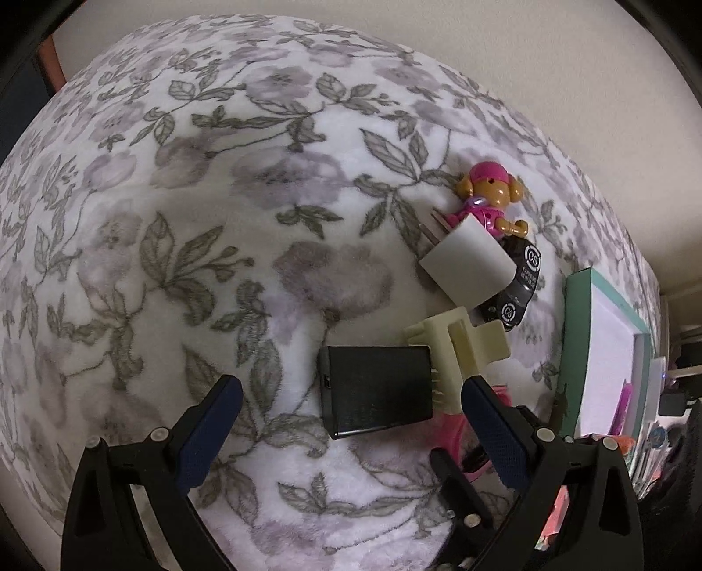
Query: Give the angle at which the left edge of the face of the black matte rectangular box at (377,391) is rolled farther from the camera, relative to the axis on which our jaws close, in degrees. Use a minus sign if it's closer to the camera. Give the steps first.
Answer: Normal (right, down, forward): x=0.29, y=-0.26, z=-0.92
Line between the fingertips: x=1.00, y=0.01, z=0.02
Result: -16
